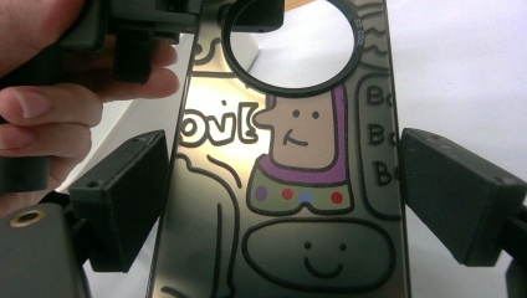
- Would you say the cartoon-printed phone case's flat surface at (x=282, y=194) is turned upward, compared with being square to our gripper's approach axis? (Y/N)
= Y
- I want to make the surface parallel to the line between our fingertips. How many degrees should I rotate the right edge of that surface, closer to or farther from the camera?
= Turn it 6 deg farther from the camera.
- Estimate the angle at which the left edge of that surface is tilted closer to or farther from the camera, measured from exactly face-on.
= 2 deg farther from the camera.
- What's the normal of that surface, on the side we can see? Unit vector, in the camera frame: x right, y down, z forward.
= [-0.10, -0.27, -0.96]
